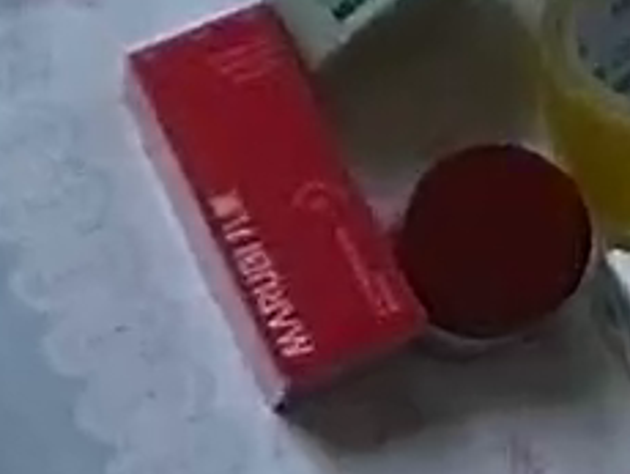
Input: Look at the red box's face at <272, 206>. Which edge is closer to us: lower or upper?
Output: the lower edge
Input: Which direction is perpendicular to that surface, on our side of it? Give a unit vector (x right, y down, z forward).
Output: (0.10, -0.23, -0.97)
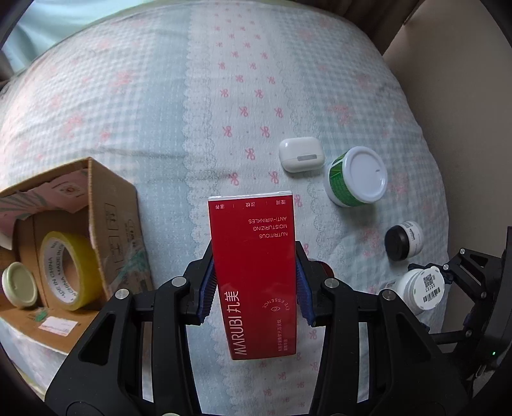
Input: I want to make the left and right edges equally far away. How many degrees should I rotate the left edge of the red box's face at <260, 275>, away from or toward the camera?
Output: turn it 4° away from the camera
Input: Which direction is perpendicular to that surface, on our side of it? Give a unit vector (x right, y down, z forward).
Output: (0.05, 0.01, -1.00)
